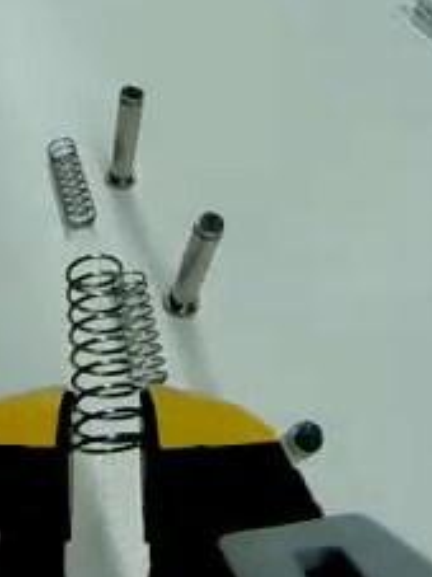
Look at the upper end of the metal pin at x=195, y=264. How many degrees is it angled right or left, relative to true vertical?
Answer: 0 degrees
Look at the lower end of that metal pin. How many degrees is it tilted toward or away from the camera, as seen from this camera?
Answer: 54 degrees away from the camera
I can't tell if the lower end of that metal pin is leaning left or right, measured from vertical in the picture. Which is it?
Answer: left
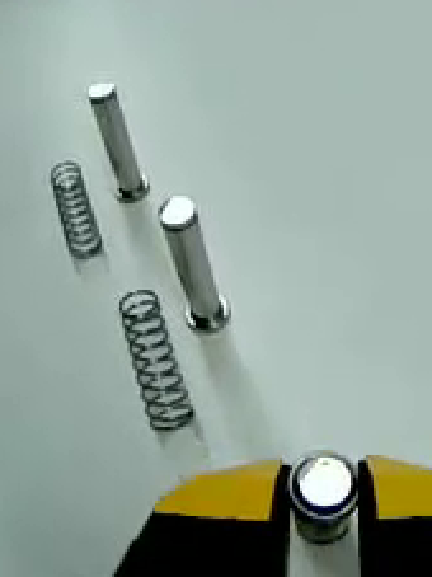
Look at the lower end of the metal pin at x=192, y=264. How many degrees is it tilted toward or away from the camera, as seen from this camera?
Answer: 53 degrees away from the camera
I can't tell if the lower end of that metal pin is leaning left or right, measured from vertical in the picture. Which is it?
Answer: right
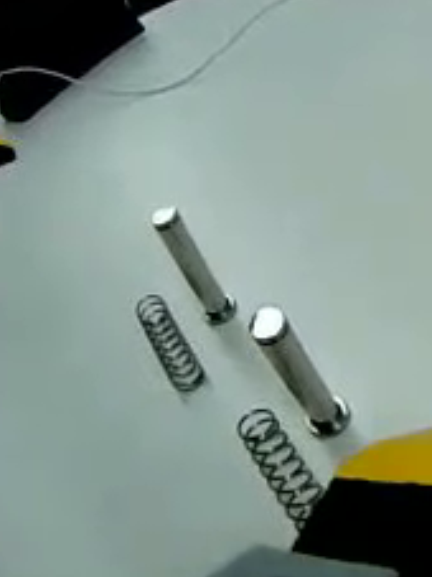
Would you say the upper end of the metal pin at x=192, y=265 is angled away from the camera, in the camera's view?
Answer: no
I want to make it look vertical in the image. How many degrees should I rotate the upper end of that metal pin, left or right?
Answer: turn it 31 degrees right
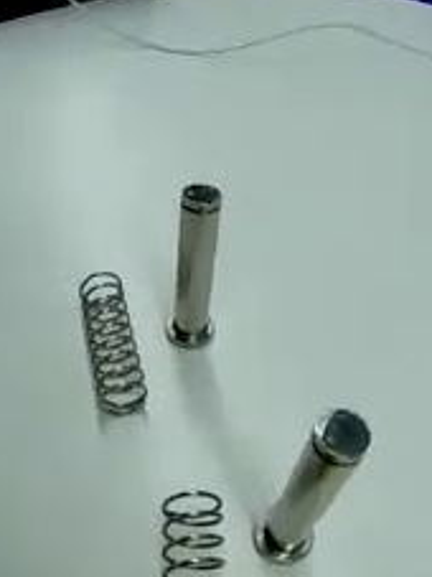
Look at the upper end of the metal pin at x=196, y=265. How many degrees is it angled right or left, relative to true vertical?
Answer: 1 degree left
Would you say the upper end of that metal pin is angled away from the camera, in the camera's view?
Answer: no
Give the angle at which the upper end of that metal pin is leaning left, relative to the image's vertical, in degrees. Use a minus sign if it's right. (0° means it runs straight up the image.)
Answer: -5
